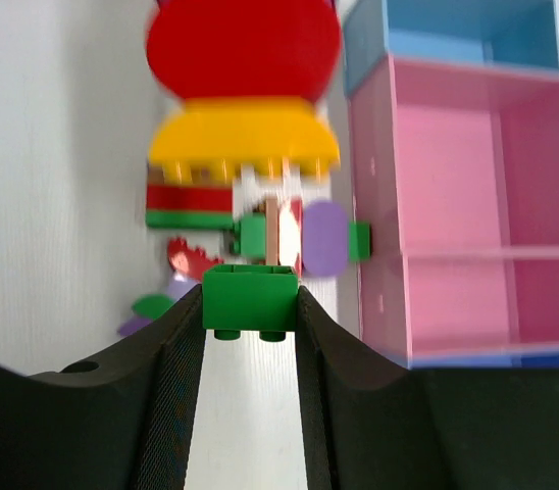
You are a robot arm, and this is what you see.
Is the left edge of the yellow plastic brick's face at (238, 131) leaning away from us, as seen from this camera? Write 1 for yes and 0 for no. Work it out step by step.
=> Normal (right, down, forward): (-0.07, 0.06, -1.00)
Result: 1
